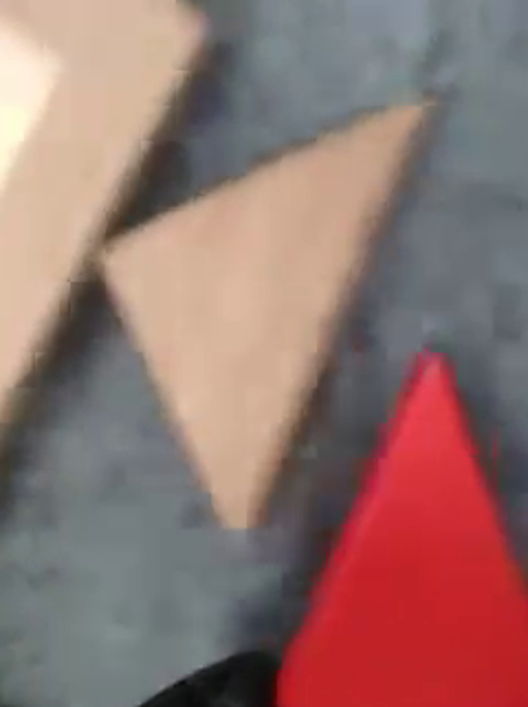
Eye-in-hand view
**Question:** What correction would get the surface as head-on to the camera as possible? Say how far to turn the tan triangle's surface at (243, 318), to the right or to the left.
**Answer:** turn it right by 8 degrees

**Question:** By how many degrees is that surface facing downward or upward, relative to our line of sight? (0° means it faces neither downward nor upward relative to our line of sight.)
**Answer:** down by 10 degrees

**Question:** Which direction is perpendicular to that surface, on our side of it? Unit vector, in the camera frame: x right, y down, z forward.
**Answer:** (-0.12, 0.21, -0.97)

